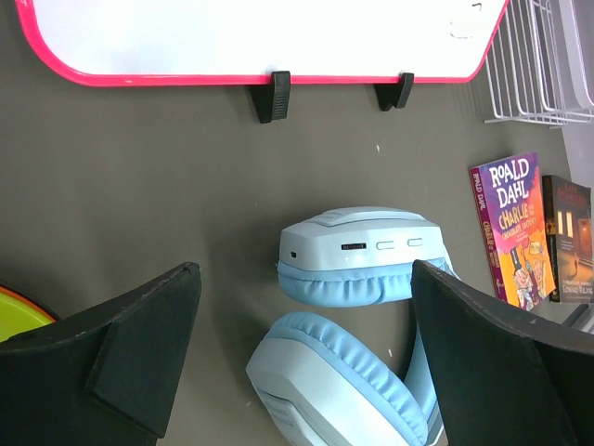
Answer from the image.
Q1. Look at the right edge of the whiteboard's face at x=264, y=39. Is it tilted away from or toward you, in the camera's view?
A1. Away from me.

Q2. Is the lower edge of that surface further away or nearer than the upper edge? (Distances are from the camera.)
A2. Further away.

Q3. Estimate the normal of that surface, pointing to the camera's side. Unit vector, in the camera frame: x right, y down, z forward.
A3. (0.62, 0.49, -0.61)

